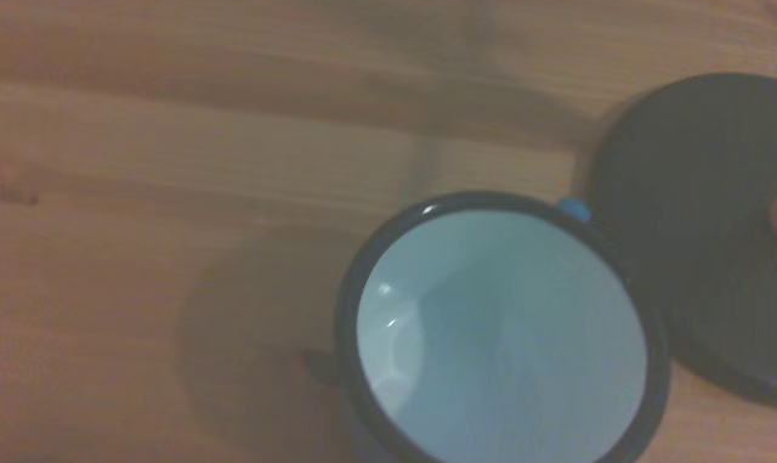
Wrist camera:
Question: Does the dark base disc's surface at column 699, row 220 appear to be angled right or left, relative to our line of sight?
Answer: Right

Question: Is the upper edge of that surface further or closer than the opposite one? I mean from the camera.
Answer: Further

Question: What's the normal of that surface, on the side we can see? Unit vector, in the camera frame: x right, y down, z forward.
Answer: [0.08, -0.44, -0.89]

